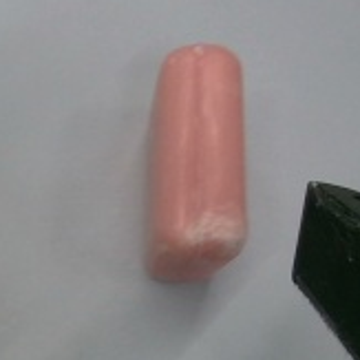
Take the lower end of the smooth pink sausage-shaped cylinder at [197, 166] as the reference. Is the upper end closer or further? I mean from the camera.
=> further
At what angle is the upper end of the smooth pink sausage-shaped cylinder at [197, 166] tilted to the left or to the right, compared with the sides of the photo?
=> right by 2°
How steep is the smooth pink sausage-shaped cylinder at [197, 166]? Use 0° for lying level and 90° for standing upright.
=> 1°
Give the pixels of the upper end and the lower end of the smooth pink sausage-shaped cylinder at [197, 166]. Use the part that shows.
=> [201, 45] and [193, 282]
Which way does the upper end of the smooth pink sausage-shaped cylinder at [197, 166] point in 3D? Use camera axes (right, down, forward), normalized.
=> (0.04, -0.93, 0.37)
